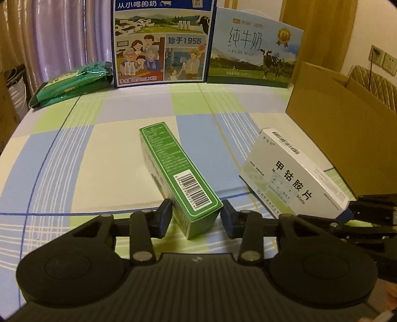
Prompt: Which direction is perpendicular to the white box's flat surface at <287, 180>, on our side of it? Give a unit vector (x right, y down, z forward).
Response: x=-0.81, y=0.25, z=-0.52

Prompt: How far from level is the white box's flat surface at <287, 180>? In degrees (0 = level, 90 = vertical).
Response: 83°

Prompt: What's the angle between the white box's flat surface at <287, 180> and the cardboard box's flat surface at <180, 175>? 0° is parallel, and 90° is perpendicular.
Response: 78°

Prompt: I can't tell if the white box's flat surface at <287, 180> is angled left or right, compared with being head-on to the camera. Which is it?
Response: left

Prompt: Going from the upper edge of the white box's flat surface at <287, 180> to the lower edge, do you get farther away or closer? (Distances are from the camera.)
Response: farther away

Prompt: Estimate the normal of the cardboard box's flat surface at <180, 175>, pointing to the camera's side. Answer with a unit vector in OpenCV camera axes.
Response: x=0.06, y=-0.62, z=-0.78

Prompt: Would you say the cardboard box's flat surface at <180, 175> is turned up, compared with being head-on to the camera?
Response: yes

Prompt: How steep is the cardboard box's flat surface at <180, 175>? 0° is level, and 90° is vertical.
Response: 5°

